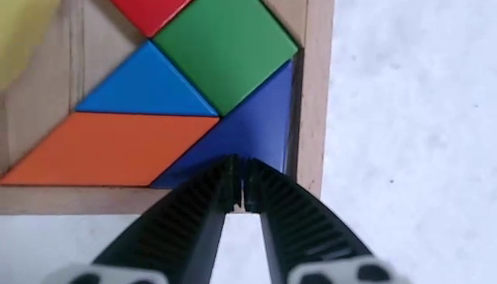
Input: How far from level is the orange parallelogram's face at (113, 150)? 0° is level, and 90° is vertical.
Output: 5°
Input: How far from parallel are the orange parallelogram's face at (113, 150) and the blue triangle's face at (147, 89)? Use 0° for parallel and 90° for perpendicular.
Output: 2°
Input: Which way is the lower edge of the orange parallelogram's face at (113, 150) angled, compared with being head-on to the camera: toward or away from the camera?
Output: away
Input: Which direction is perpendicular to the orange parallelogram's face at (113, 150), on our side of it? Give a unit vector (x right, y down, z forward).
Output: (0.10, 0.29, -0.95)
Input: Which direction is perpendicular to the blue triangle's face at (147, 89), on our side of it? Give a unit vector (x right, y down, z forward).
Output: (0.07, 0.28, -0.96)
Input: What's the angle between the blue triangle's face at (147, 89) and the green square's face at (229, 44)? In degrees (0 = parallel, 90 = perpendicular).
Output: 1°
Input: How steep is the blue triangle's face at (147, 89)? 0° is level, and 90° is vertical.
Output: 5°
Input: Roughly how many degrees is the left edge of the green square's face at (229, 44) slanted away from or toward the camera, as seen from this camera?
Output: 1° toward
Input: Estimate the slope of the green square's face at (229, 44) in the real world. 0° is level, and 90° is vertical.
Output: 4°
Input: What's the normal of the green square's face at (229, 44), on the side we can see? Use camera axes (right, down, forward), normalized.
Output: (0.07, 0.26, -0.96)
